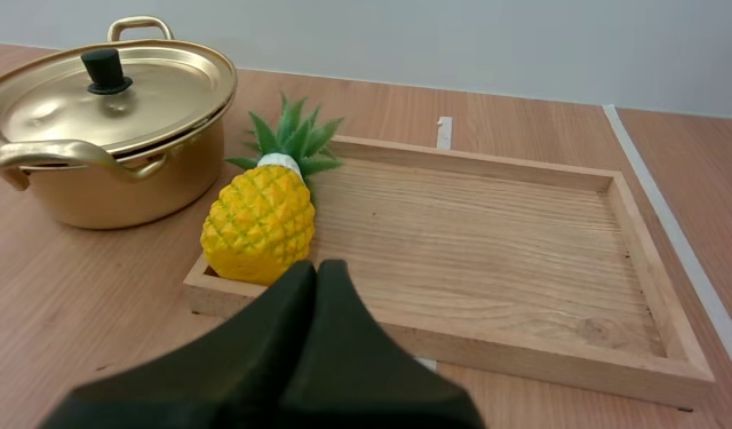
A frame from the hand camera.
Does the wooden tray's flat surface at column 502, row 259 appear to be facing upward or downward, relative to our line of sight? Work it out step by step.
Normal (right, down, forward): x=0.01, y=-0.72, z=-0.69
Result: up
